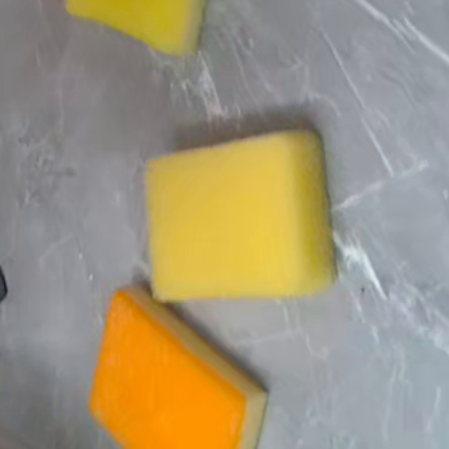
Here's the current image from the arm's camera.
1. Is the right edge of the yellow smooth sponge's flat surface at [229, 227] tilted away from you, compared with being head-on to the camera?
no
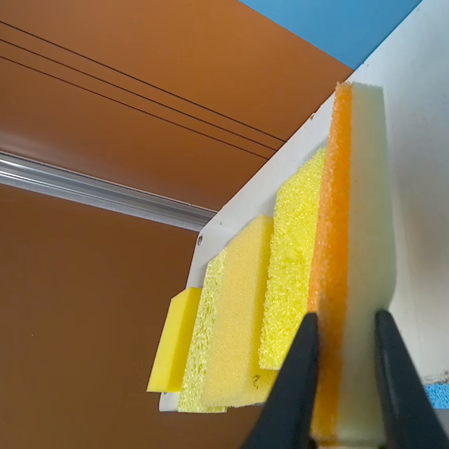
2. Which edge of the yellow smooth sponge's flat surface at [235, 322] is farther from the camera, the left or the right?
left
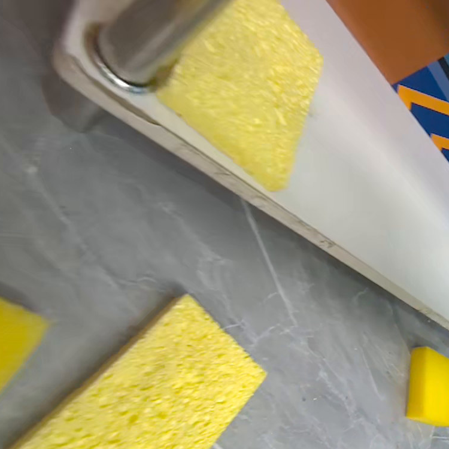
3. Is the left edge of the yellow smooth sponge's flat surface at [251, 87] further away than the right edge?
no
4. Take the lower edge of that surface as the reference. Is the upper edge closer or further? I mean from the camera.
further
